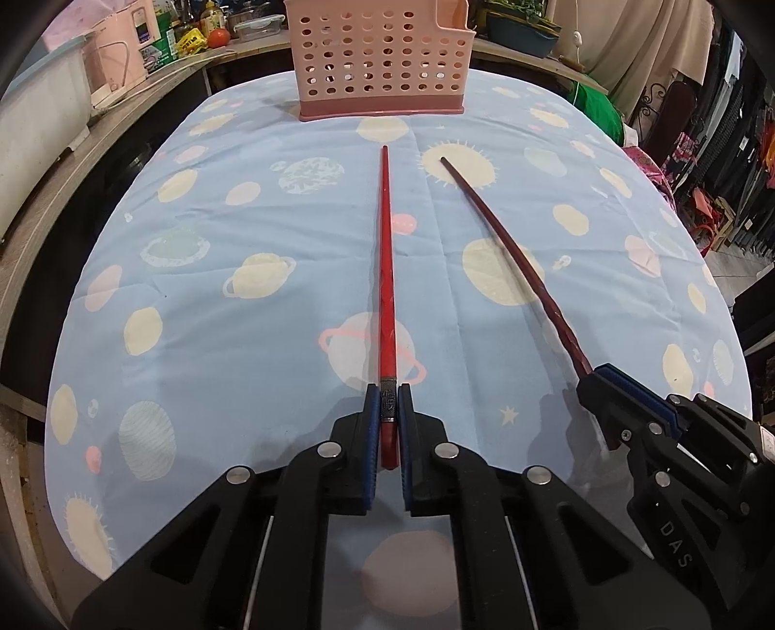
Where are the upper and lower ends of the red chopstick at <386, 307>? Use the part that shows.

<384, 145> and <389, 469>

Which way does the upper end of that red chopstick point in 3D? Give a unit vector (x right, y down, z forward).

[-0.01, -0.87, 0.50]

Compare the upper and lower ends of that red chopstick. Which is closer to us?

Lower.

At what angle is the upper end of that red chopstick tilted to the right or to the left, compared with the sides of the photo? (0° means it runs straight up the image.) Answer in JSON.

{"direction": "left", "degrees": 1}

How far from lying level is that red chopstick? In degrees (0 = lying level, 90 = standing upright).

2°.

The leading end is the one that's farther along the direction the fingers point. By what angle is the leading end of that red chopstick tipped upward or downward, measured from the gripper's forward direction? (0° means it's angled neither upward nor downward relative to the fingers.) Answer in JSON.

{"direction": "up", "degrees": 45}

